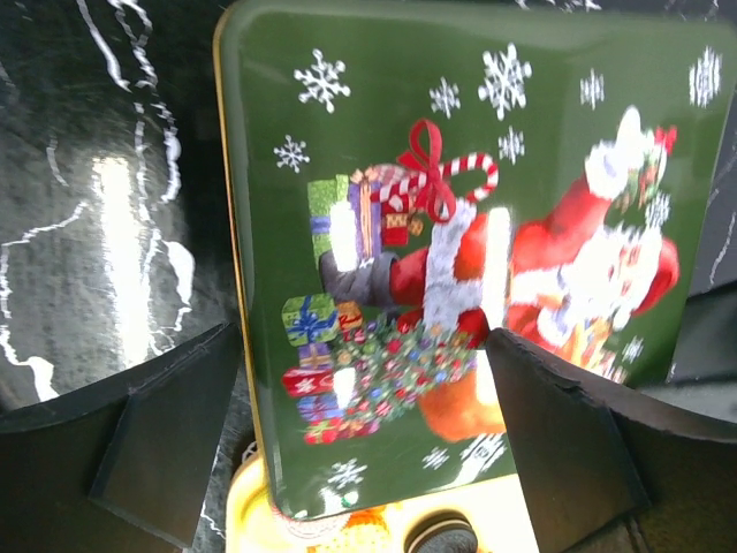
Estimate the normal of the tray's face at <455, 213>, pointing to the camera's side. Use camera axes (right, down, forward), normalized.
x=0.28, y=0.30, z=-0.91
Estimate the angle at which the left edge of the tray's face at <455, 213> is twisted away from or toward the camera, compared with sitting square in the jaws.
Toward by 16 degrees.
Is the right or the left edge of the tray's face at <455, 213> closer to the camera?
Left.
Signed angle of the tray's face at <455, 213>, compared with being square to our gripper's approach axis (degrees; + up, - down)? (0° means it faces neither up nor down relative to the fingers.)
31
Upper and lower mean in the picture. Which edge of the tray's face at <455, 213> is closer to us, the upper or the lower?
Upper.
